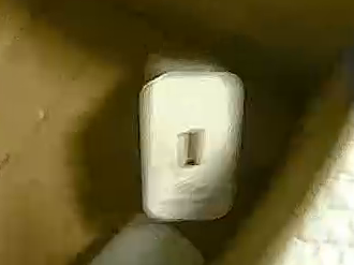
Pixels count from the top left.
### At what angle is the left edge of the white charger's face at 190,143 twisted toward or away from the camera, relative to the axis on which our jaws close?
1 degree away

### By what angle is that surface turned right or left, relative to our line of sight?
1 degree right

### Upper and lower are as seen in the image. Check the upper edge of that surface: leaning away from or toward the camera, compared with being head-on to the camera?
toward

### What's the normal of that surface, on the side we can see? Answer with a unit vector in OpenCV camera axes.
x=0.00, y=0.20, z=-0.98

